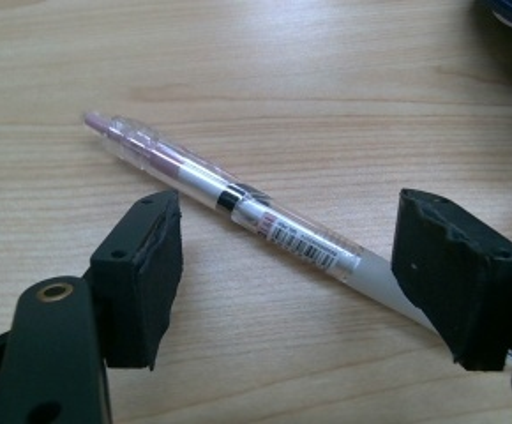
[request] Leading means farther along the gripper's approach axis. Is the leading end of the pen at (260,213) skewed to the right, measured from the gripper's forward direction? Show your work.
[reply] Ends: left (85,114); right (438,315)
Axis, right to left (right, down, forward): [-0.86, -0.49, 0.14]
Fingers: [-0.01, -0.30, 0.95]
Result: No
